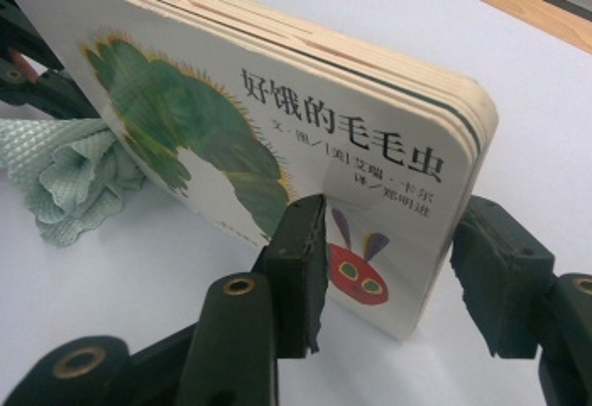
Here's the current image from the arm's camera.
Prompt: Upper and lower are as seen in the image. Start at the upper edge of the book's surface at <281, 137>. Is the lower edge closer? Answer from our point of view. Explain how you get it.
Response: Normal (right, down, forward): x=-0.62, y=0.65, z=-0.44
Result: No

